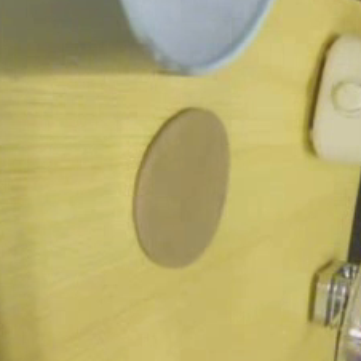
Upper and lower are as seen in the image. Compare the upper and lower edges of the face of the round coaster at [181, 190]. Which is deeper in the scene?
lower

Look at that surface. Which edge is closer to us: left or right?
left

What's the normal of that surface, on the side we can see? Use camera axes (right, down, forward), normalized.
[0.82, 0.16, -0.55]

